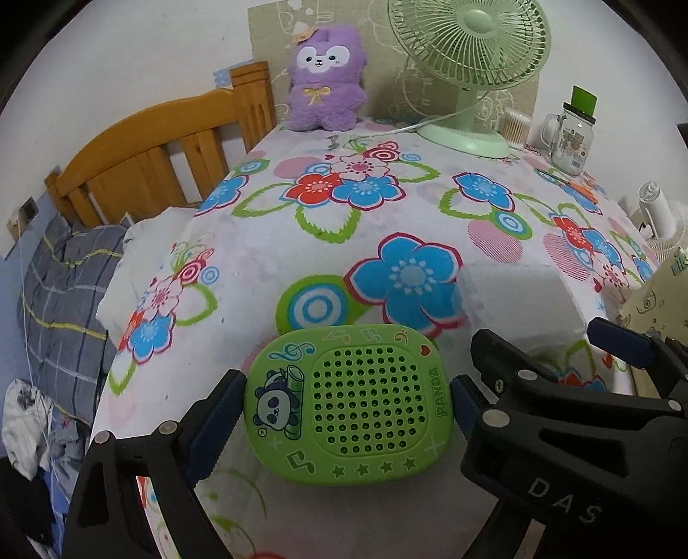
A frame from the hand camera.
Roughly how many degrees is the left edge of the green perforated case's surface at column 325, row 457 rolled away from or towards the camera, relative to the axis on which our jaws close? 0 deg
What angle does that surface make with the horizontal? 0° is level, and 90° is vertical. 3 deg
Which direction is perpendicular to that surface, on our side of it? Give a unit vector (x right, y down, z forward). (0.00, -0.62, -0.78)
